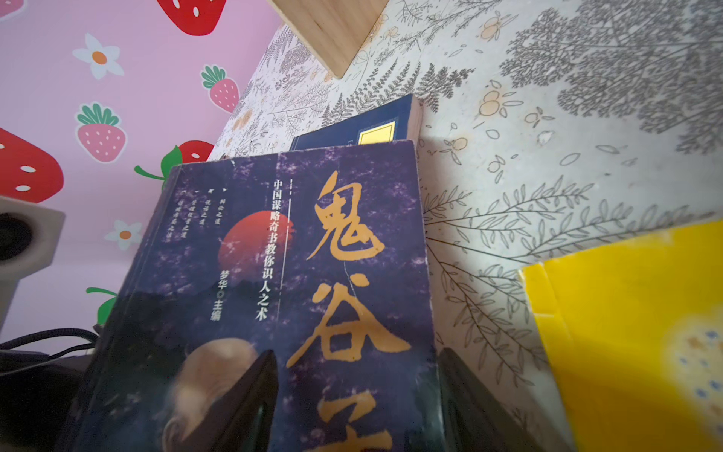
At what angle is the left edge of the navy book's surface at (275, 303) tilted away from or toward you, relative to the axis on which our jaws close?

9 deg away from me

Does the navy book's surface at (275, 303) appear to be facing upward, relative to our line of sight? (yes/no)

yes

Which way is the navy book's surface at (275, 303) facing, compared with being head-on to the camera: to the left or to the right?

to the left

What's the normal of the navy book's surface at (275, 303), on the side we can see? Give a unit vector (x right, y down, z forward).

x=-0.13, y=-0.42, z=-0.90

